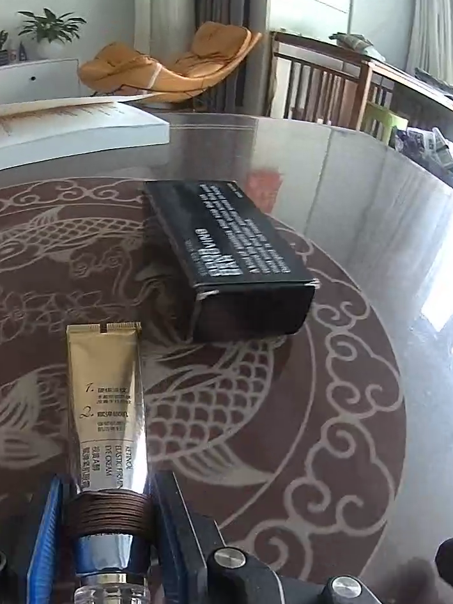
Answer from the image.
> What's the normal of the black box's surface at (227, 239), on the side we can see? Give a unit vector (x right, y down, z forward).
x=0.20, y=-0.75, z=-0.63
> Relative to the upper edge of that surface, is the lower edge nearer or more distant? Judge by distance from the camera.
Nearer
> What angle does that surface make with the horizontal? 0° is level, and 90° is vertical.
1°
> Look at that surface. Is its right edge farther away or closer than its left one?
Farther away
